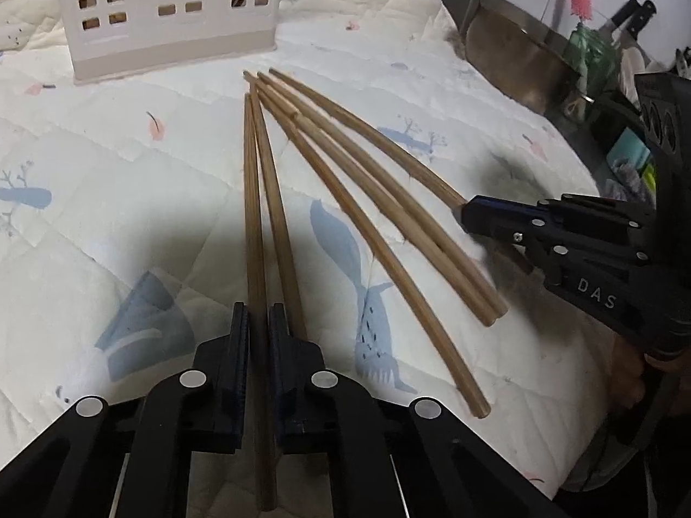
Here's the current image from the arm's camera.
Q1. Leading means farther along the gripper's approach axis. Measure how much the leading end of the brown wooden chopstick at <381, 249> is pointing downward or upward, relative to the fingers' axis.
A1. Up by 39 degrees.

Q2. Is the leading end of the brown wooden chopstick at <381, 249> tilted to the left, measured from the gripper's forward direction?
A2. Yes.

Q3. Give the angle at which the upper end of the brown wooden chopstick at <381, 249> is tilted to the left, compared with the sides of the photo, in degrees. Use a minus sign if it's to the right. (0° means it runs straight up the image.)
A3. 35

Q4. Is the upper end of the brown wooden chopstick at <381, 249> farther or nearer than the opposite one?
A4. Farther.

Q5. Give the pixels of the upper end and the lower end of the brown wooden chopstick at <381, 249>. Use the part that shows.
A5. <257, 91> and <484, 416>

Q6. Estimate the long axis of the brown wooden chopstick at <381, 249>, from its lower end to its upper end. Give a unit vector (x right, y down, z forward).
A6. x=-0.52, y=-0.79, z=0.33

